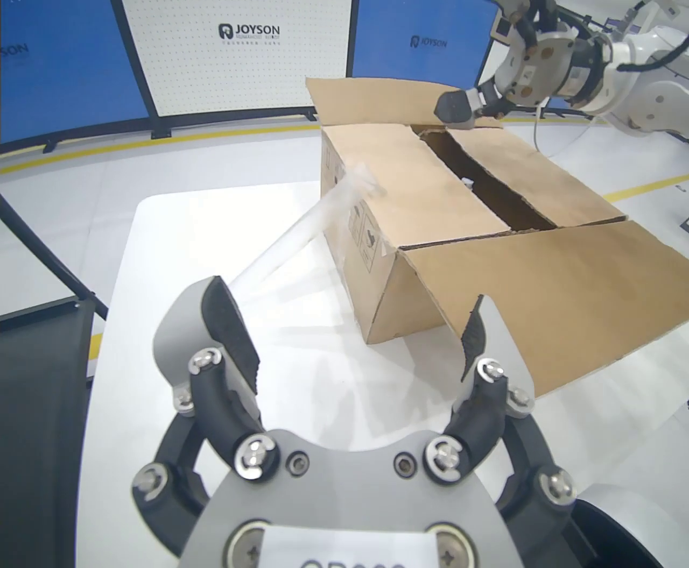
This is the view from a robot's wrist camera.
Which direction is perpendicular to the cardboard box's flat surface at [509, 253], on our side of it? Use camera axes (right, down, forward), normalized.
(0.08, -0.63, -0.78)
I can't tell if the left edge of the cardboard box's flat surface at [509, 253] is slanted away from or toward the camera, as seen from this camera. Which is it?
Toward the camera.
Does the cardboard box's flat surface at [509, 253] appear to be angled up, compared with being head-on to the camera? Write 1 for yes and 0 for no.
1
